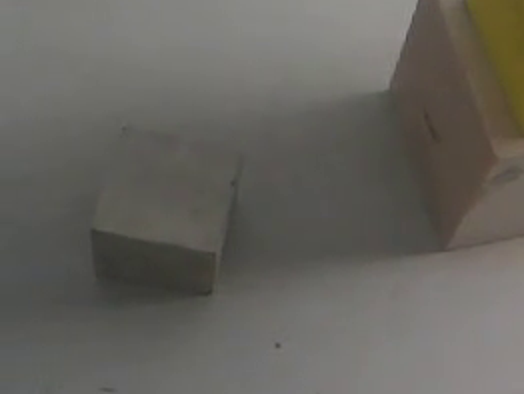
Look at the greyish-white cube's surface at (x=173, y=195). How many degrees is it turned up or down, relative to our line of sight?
27° up.
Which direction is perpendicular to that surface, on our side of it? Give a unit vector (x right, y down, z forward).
(0.07, -0.45, -0.89)
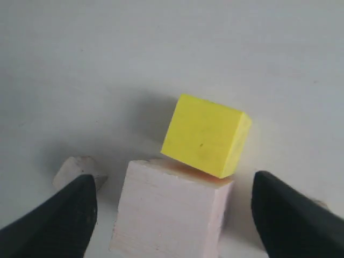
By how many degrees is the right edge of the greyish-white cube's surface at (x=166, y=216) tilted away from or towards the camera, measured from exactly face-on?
24° towards the camera.
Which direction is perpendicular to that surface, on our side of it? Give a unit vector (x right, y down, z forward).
(-0.38, -0.07, -0.92)
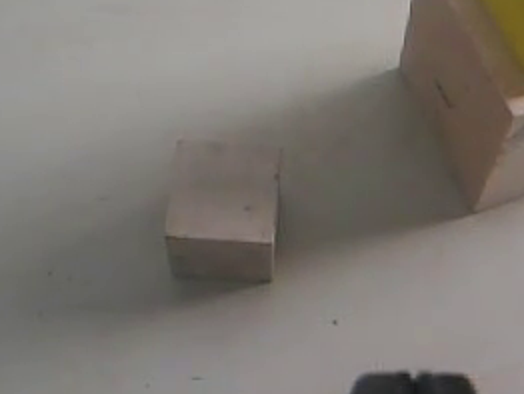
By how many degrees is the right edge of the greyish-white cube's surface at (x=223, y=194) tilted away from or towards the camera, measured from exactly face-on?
3° towards the camera.
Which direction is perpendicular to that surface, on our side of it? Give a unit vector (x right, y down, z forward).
(-0.01, -0.44, -0.90)
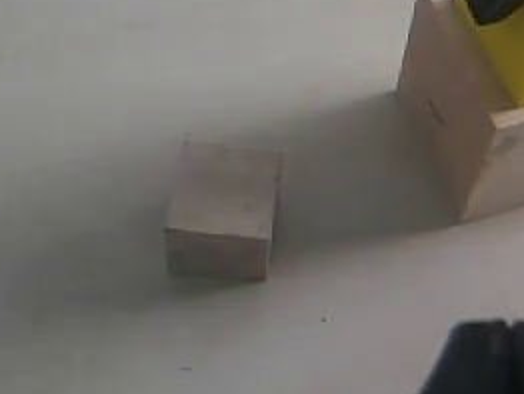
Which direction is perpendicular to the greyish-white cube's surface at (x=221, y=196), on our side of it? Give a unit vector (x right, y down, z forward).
(0.02, -0.48, -0.88)
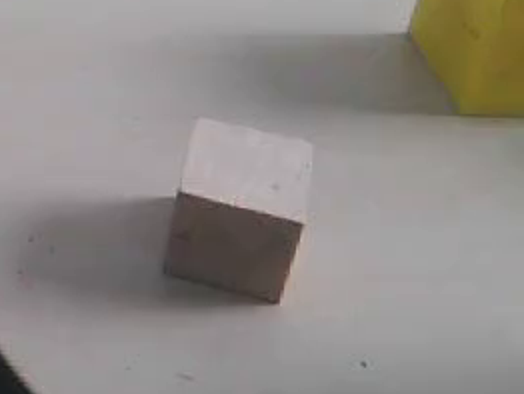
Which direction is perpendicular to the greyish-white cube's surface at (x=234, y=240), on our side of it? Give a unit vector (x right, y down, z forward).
(-0.12, 0.65, -0.75)
